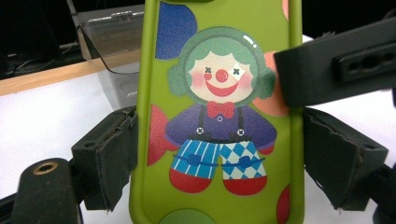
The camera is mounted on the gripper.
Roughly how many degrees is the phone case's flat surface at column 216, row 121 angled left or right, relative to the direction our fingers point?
0 degrees.
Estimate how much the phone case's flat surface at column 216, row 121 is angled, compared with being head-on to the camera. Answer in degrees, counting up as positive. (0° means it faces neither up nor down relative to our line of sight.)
4
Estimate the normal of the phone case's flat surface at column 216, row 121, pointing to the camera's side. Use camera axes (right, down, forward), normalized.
[0.01, -0.11, -0.99]
